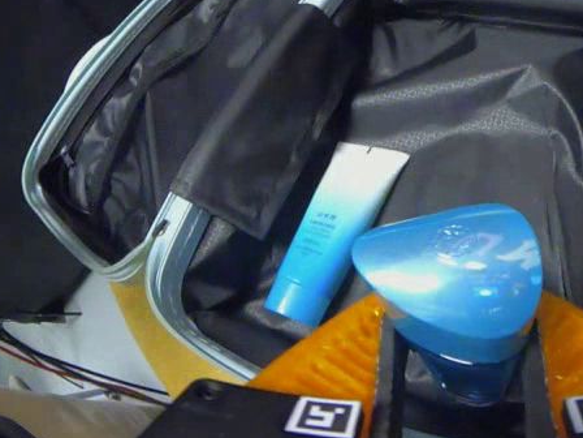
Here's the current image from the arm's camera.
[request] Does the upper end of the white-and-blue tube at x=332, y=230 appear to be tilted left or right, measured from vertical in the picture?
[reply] Right.
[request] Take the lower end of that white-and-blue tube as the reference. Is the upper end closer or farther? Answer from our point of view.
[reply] Farther.
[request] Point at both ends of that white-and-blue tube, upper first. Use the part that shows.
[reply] x=377, y=141 and x=290, y=320
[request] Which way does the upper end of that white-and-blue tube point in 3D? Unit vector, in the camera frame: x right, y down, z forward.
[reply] x=0.43, y=-0.84, z=0.33
